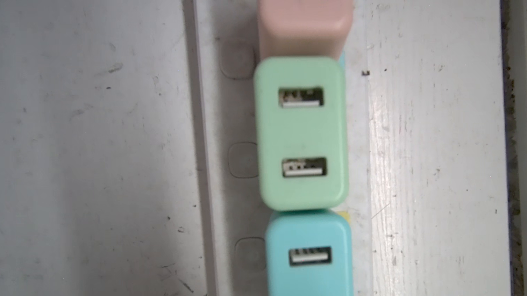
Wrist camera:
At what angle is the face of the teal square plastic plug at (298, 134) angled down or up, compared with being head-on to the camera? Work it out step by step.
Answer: Normal (right, down, forward): x=-0.09, y=-0.17, z=-0.98
Result: Up by 13°.
